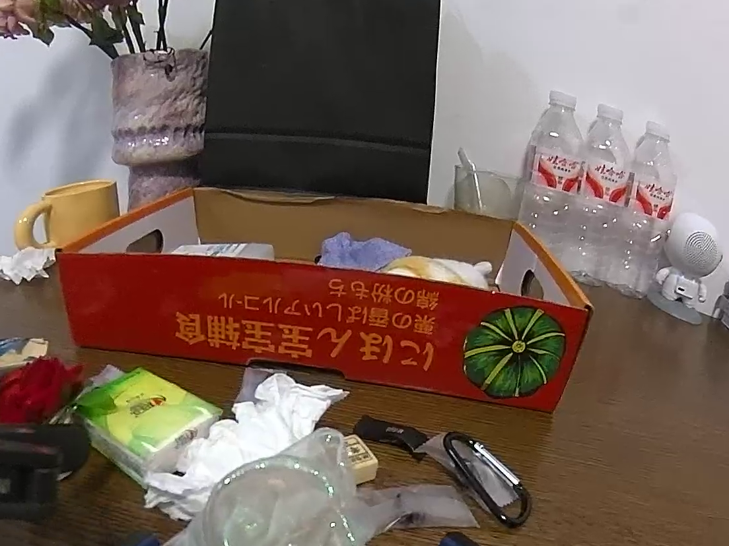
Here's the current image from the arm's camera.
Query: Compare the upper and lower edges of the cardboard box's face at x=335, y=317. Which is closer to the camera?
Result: Upper
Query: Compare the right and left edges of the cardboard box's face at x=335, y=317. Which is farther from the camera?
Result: Left
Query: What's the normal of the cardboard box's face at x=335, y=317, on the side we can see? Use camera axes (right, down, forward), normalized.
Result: (-0.10, 0.35, -0.93)
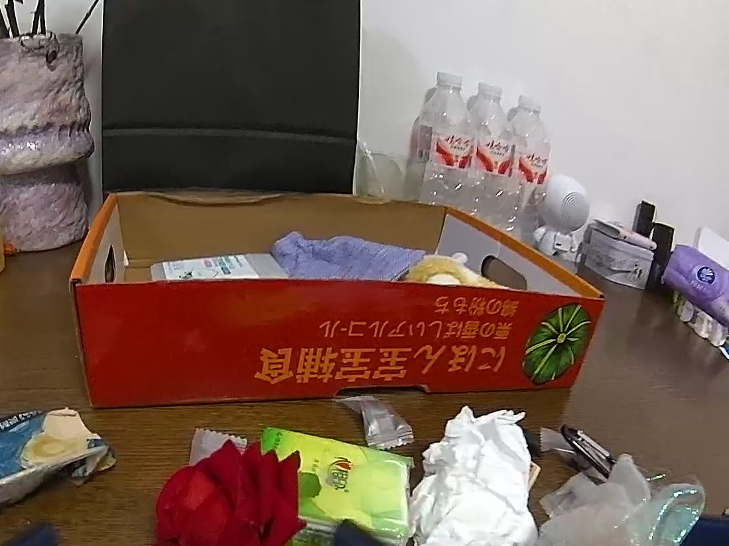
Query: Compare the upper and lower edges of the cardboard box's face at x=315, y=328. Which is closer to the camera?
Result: Upper
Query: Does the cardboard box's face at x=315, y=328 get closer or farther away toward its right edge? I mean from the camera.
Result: Farther away
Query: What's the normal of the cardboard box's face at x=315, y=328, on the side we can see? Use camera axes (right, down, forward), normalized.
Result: (0.36, 0.40, -0.85)
